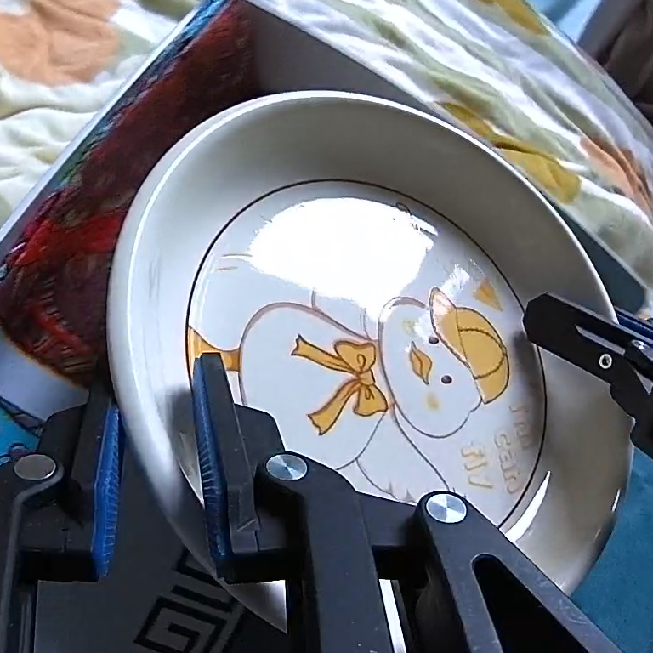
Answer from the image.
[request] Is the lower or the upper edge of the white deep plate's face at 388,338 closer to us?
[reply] The lower edge
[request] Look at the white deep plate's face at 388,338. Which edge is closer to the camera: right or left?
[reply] The left edge
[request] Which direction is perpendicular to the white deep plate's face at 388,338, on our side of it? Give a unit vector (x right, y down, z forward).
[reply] x=0.43, y=-0.38, z=-0.82
